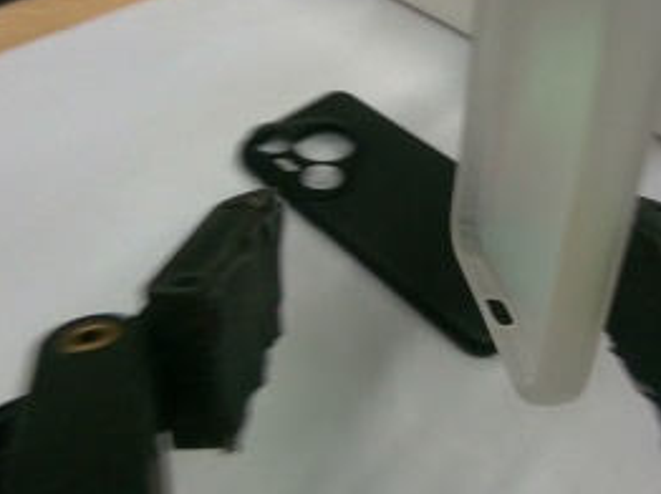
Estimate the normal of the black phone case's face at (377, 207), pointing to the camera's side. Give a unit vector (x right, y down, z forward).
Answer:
[-0.01, -0.60, -0.80]
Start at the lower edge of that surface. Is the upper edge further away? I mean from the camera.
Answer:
yes
